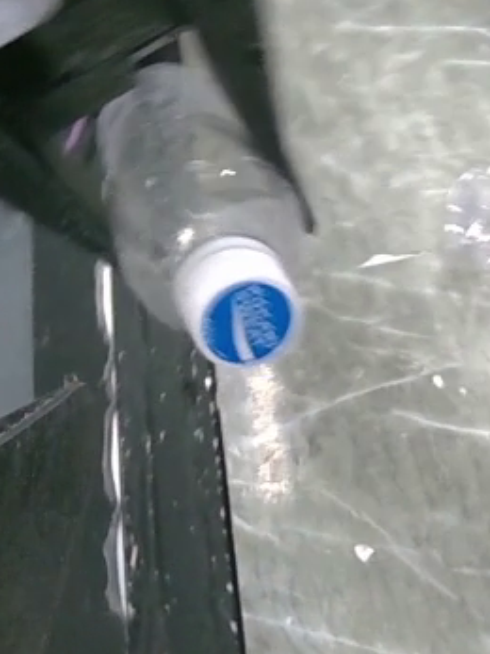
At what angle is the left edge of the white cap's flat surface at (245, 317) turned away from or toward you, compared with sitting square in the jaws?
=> 17 degrees toward
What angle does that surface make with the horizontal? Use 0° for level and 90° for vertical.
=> 44 degrees
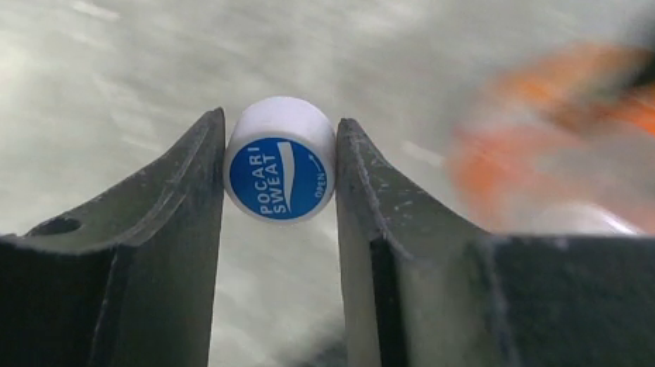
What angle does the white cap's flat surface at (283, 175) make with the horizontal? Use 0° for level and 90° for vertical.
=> 32 degrees
